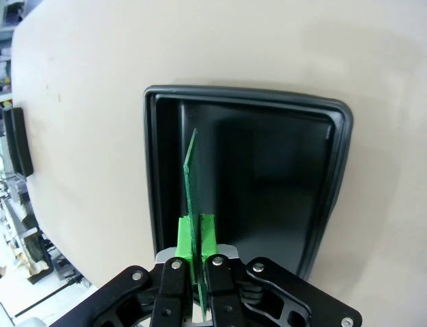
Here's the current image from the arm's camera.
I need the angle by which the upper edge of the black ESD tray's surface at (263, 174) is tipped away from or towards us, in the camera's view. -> 19 degrees towards us
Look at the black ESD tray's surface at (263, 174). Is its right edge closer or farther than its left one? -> Closer
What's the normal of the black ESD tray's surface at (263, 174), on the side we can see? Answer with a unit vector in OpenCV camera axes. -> [-0.54, 0.26, -0.80]
